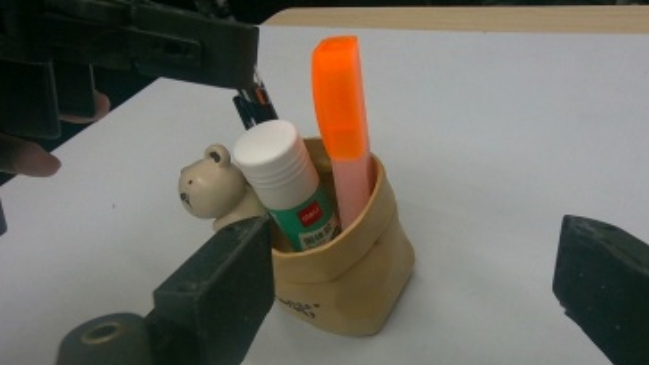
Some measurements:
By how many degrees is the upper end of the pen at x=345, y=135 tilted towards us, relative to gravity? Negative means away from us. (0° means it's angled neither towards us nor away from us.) -11
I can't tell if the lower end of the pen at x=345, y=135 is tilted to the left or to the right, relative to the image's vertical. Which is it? Right.
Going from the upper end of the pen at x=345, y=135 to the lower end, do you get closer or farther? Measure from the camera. Farther.
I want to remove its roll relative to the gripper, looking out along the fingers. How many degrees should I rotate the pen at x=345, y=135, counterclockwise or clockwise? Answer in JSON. {"turn": "CW", "degrees": 8}
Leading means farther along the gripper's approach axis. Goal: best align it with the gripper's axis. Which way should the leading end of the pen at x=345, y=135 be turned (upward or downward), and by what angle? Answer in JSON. {"turn": "up", "degrees": 74}
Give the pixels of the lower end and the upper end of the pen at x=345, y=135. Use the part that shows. x=361, y=225 and x=328, y=37
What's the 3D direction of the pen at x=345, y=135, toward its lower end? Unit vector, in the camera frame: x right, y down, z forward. (0.19, 0.86, 0.47)
